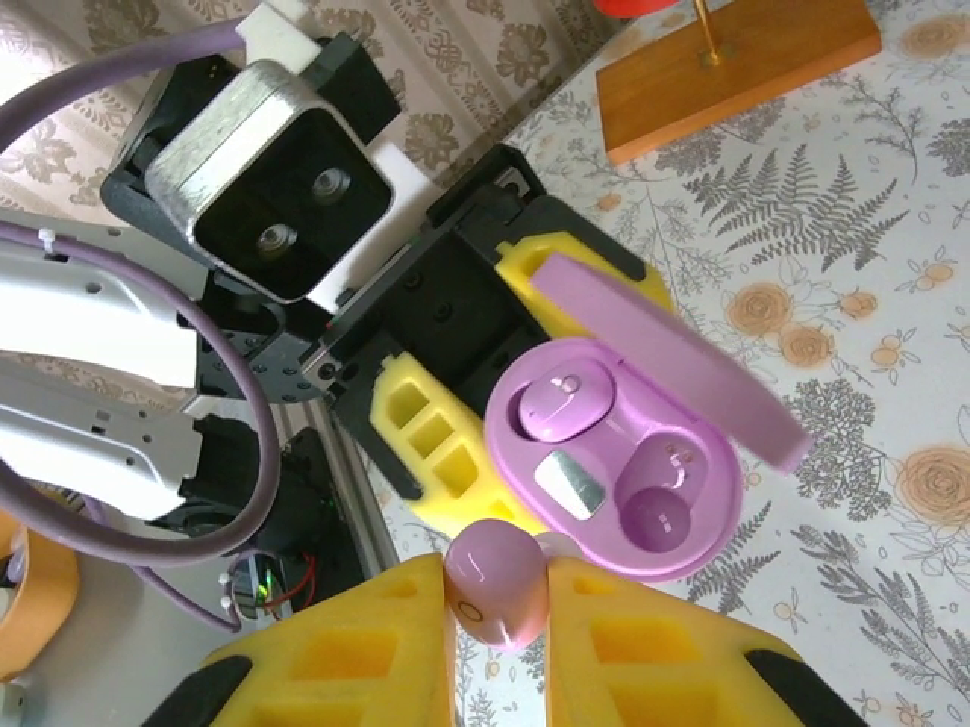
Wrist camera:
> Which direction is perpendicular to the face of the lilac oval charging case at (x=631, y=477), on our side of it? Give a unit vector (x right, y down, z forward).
(-0.33, -0.24, -0.92)
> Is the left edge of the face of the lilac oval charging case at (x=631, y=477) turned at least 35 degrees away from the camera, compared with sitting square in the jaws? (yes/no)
no
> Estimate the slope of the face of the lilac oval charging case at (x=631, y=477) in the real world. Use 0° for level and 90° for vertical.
20 degrees
